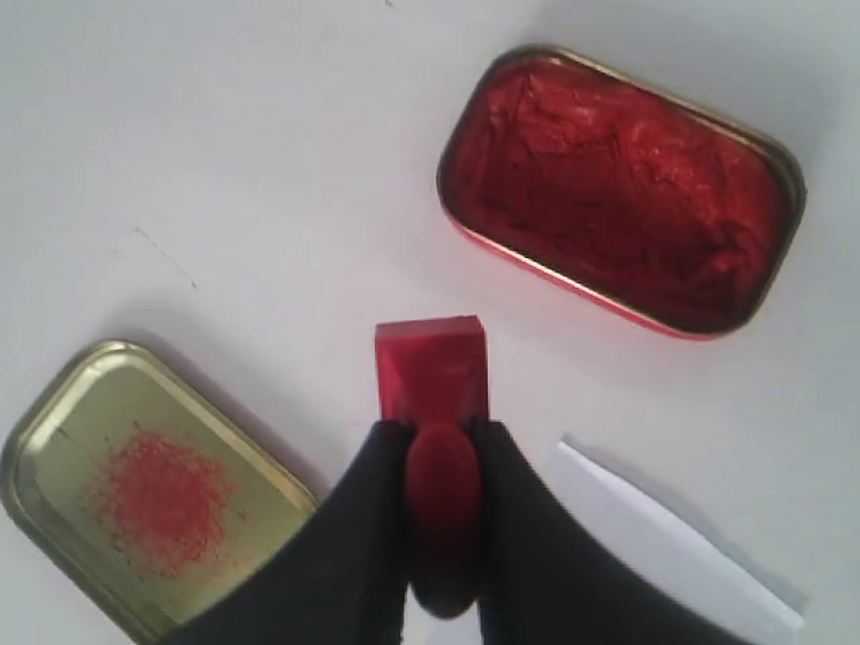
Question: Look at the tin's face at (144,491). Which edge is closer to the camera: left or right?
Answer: right

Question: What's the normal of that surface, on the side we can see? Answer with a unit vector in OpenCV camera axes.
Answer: [-0.12, -0.15, -0.98]

